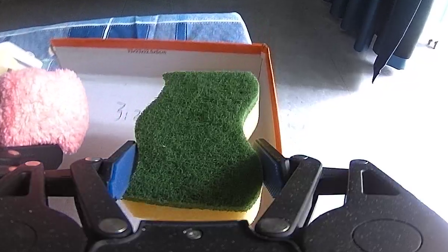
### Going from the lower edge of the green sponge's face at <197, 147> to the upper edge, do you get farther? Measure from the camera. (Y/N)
Y

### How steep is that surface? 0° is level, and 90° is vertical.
13°.

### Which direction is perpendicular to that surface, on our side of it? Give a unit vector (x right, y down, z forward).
x=-0.02, y=-0.37, z=-0.93

